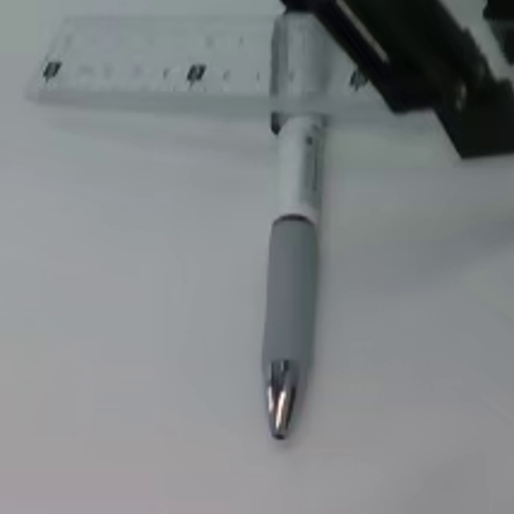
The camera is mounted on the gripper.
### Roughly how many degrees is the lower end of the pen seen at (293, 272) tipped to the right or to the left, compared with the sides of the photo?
4° left

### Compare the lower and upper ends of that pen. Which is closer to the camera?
lower

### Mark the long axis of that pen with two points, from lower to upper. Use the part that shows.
(280, 438) and (305, 115)

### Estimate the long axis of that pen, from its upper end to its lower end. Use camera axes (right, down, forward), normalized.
(-0.08, 0.83, -0.55)

